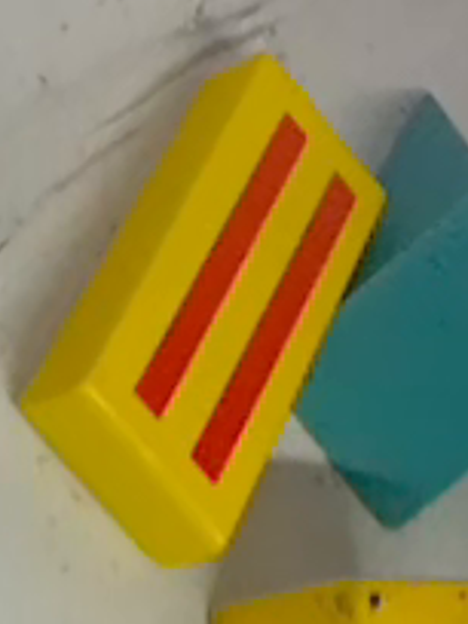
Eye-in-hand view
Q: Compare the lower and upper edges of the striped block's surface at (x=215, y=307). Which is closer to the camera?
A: the lower edge
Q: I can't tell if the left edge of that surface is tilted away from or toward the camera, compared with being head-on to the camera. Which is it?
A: toward the camera
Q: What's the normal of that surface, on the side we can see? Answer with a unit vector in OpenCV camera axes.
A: [0.63, -0.21, -0.75]
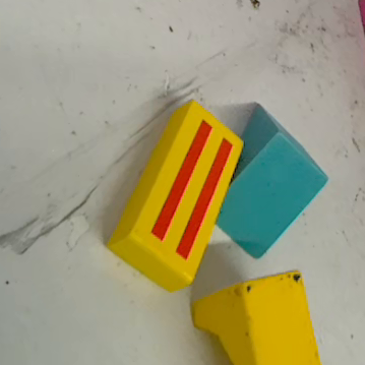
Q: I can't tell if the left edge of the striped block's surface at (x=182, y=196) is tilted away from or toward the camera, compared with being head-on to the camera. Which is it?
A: toward the camera
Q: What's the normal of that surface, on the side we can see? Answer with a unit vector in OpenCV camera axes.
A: [0.54, -0.29, -0.79]
